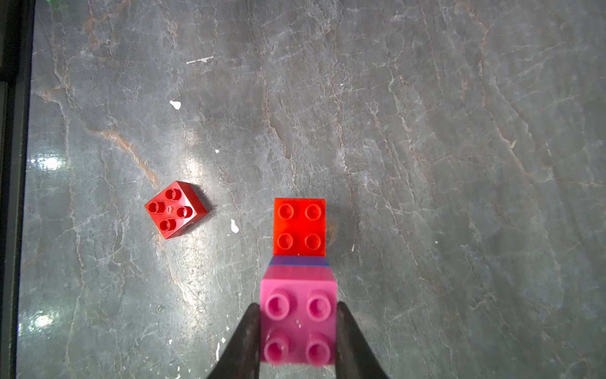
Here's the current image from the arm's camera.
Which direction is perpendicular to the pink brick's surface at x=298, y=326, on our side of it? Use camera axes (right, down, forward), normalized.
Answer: x=0.03, y=-0.14, z=-0.99
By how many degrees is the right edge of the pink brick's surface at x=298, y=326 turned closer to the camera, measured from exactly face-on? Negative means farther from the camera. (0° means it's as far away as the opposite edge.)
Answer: 0
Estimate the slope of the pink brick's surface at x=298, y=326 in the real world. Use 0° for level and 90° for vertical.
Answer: 4 degrees
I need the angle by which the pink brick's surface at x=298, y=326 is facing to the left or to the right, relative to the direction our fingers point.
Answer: 0 degrees
